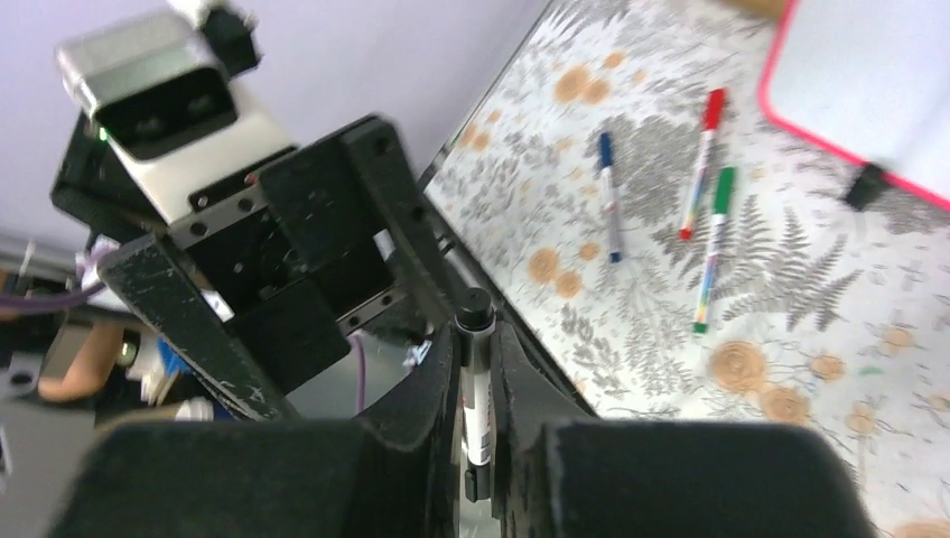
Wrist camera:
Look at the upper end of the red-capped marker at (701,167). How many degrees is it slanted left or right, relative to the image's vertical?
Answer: 12° right
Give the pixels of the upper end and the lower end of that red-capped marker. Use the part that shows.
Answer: (718,88) and (685,239)
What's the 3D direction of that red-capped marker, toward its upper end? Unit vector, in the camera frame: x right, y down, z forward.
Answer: (0.24, -0.97, 0.07)
